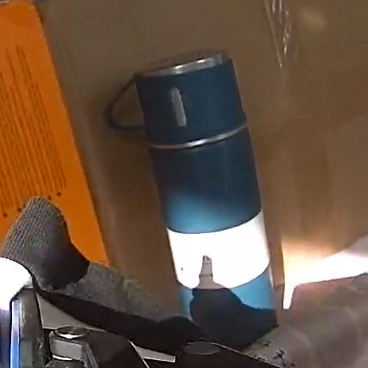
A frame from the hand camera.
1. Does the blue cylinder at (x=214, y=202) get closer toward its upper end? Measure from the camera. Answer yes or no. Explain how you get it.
Ends: upper (x=182, y=58); lower (x=237, y=347)
Axis, lower to upper (right, down, forward): x=-0.20, y=-0.94, z=-0.29
Result: Yes
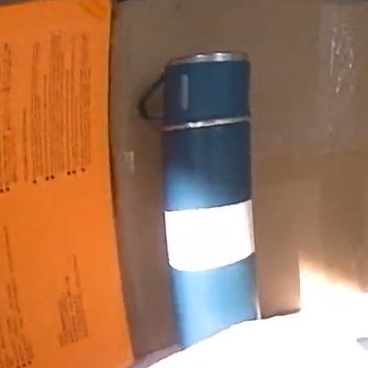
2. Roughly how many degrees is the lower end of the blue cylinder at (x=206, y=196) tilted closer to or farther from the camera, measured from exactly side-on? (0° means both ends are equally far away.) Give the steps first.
Ends: lower (x=221, y=340); upper (x=205, y=52)
Axis, upper to lower (right, down, forward): x=0.11, y=0.99, z=0.09
Result: Farther by 7 degrees
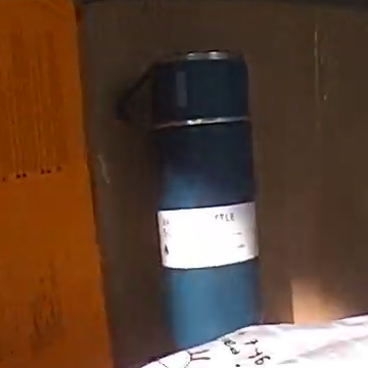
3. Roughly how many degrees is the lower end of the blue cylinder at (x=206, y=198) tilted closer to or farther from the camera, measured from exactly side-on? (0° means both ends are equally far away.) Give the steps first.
Ends: lower (x=216, y=344); upper (x=199, y=53)
Axis, upper to lower (right, down, forward): x=0.08, y=1.00, z=0.05
Result: Farther by 4 degrees
